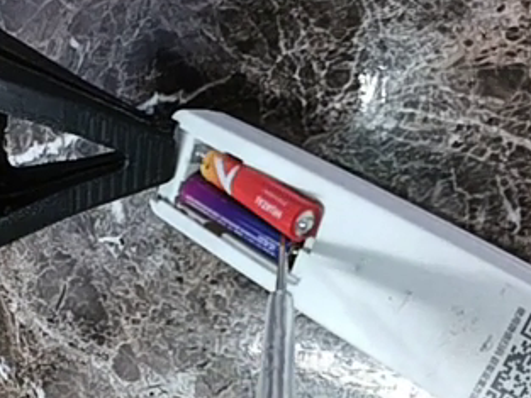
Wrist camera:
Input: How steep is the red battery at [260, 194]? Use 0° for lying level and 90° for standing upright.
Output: 5 deg
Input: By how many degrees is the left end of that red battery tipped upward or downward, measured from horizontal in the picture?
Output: 32 deg upward
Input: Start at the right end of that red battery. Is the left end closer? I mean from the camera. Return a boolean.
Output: False
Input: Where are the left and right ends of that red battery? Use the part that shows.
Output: [204, 158] and [316, 229]
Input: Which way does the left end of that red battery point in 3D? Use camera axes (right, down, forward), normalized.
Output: (-0.69, -0.44, 0.58)
